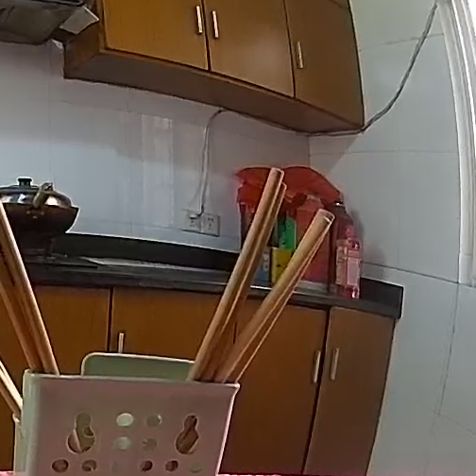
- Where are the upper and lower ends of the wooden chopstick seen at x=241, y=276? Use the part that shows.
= x=280, y=169 and x=196, y=383
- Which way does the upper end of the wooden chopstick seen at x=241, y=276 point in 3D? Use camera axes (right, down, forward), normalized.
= x=0.39, y=-0.91, z=0.12
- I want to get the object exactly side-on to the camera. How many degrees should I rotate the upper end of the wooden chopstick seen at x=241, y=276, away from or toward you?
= Turn it toward me by 4 deg
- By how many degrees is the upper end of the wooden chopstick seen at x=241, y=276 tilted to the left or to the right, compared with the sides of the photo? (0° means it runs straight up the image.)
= To the right by 21 deg
